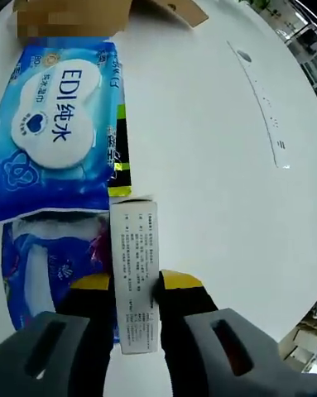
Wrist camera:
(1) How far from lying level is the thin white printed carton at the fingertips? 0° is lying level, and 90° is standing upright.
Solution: 0 degrees
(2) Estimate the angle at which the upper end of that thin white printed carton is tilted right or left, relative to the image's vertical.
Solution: 3 degrees left
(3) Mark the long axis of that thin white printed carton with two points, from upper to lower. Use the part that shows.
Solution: (x=131, y=200) and (x=139, y=354)
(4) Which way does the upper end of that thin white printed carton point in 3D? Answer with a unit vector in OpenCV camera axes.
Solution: x=-0.05, y=-1.00, z=0.03
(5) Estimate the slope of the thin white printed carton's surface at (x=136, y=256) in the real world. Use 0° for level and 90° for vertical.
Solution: 7 degrees
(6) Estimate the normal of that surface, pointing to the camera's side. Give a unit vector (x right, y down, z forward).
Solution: x=0.20, y=-0.06, z=-0.98
